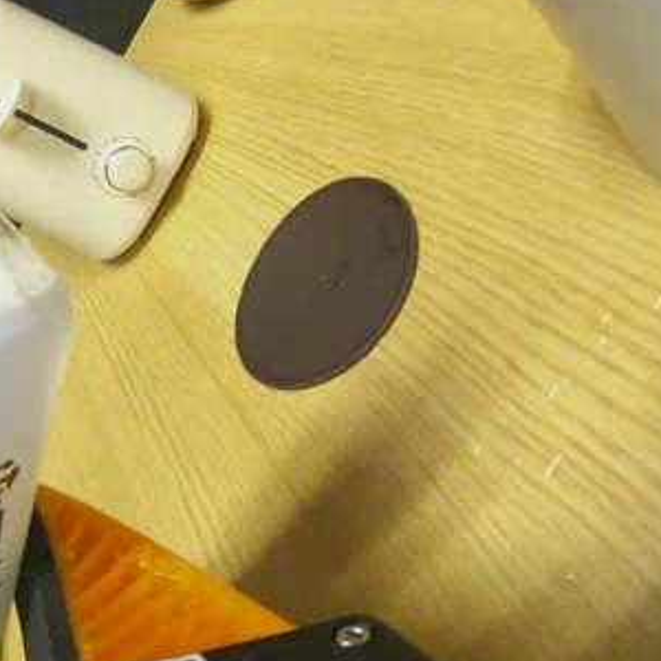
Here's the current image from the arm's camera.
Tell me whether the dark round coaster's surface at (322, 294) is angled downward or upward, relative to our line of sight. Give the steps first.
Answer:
Normal (right, down, forward): [-0.61, -0.35, -0.71]
Result: Up
